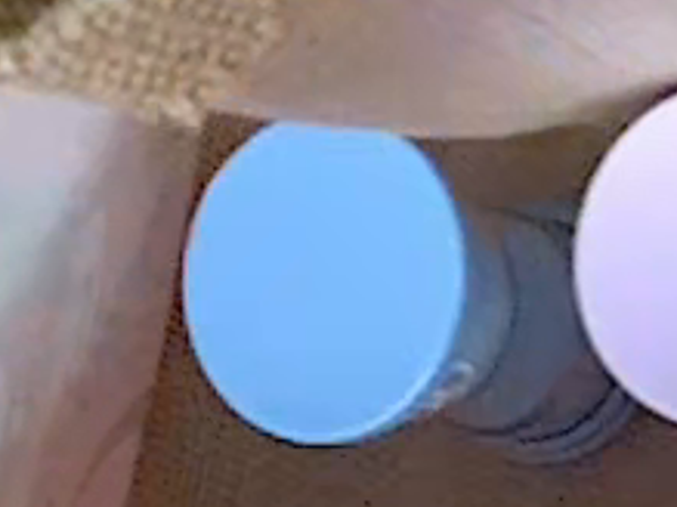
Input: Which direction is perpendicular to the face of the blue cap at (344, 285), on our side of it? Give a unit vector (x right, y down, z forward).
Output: [-0.28, -0.13, -0.95]
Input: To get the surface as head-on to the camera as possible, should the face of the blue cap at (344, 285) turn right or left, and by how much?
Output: Turn it right by 16 deg
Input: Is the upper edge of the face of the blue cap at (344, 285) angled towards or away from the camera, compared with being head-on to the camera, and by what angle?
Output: Away from the camera by 7 deg
